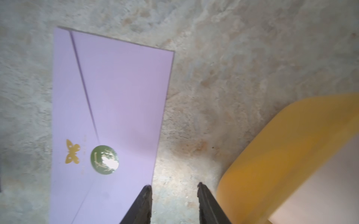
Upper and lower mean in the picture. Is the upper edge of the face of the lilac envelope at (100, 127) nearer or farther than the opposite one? Nearer
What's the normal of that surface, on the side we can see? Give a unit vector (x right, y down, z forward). x=0.01, y=0.10, z=-1.00
